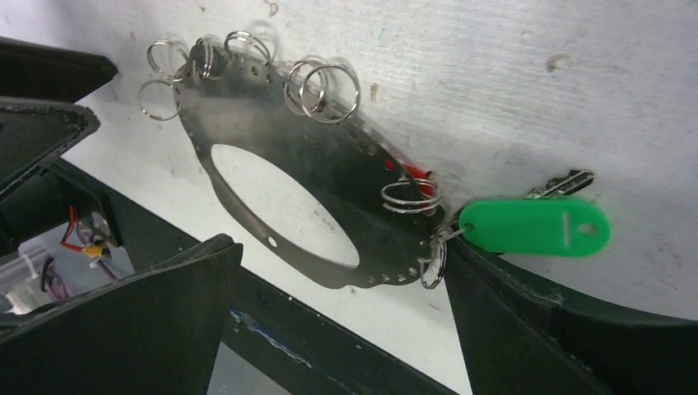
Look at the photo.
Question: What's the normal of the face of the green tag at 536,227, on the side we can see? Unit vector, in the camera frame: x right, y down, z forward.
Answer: (-0.50, 0.44, -0.74)

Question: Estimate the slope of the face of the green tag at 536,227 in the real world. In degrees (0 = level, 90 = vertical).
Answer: 3°

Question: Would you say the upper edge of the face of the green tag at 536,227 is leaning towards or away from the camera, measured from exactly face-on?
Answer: towards

